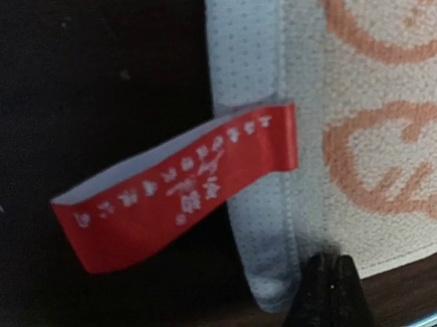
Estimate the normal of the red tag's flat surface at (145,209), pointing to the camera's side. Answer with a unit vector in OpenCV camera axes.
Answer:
x=0.46, y=0.35, z=-0.82
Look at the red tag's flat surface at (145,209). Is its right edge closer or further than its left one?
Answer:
further
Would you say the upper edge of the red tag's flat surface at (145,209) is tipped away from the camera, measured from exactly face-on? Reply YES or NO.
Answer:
NO
